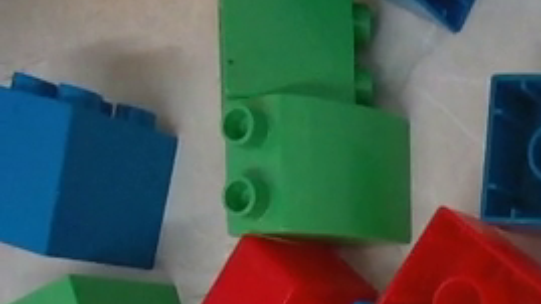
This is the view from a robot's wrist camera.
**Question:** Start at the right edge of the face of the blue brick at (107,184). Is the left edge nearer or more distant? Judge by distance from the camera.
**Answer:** nearer

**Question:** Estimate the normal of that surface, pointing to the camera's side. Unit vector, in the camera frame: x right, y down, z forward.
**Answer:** x=0.72, y=0.13, z=-0.68

